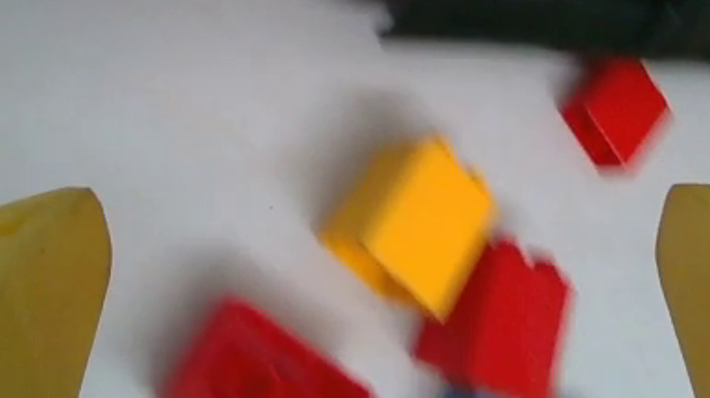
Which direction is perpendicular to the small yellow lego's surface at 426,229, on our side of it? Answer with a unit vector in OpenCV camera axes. [0.46, 0.00, -0.89]
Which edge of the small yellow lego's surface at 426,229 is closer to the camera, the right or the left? left
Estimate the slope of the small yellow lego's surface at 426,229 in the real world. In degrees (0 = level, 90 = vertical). 0 deg
